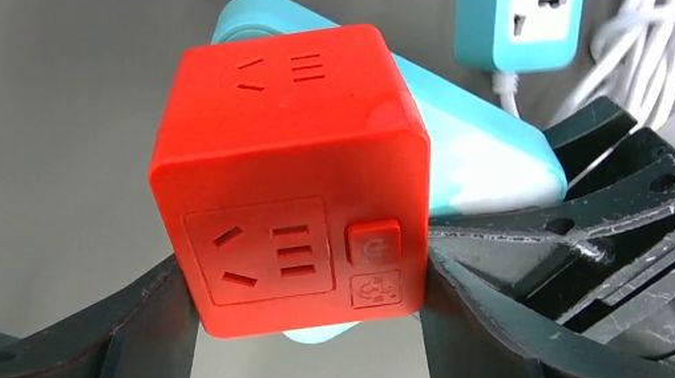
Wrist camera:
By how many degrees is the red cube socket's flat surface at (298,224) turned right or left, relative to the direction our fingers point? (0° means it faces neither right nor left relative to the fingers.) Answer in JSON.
{"direction": "right", "degrees": 4}
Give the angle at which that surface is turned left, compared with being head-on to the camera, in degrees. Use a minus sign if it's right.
-3
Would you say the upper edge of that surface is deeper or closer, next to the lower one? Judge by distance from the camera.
closer
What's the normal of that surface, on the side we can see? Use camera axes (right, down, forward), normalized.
(0.11, 0.57, -0.81)
